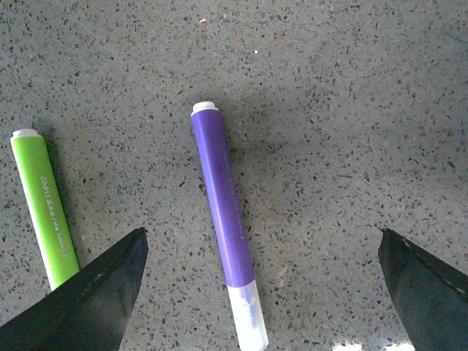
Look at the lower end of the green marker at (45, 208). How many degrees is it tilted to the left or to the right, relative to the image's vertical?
to the right by 15°

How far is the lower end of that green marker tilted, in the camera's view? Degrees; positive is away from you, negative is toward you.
-8

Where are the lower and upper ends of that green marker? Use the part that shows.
(66, 284) and (24, 129)

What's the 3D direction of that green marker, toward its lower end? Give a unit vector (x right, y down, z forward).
(0.30, 0.95, -0.06)

